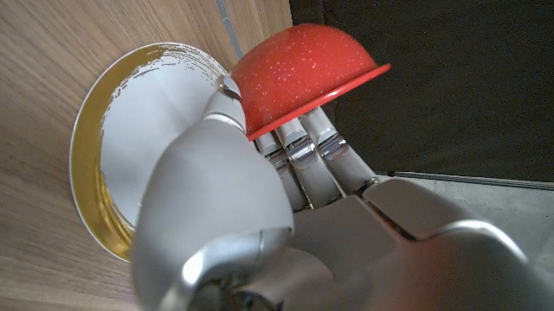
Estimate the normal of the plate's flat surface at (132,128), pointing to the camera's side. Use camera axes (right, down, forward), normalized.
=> x=0.91, y=0.16, z=-0.39
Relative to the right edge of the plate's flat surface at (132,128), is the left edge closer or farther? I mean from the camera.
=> closer
